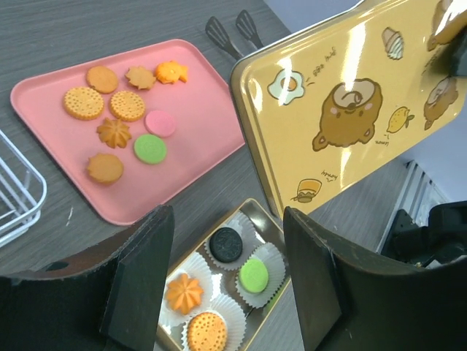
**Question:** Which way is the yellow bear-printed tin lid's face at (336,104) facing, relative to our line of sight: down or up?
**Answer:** Down

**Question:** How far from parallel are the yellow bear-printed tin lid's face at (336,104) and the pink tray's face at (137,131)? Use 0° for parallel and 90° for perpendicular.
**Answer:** 47°

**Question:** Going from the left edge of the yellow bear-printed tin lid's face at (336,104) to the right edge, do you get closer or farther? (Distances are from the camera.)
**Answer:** Farther

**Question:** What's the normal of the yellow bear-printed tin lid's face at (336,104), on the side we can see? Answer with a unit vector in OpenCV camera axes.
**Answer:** (0.41, 0.39, -0.83)

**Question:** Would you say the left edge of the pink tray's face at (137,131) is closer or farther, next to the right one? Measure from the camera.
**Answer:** Closer

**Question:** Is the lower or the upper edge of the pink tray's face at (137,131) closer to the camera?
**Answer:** The lower edge

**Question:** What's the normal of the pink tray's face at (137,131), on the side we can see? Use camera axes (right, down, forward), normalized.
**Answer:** (0.48, -0.41, -0.78)

